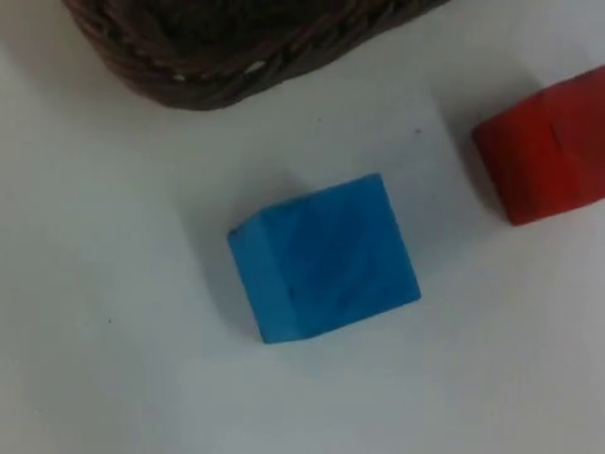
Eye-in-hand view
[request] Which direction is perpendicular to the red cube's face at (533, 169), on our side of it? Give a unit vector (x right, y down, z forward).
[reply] (-0.84, 0.35, -0.41)
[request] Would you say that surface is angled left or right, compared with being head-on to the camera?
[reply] Left.
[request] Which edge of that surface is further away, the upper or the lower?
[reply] Lower.
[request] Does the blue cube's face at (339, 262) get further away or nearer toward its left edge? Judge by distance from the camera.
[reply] Nearer.
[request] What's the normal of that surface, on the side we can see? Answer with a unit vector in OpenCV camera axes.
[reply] (0.28, -0.22, -0.93)
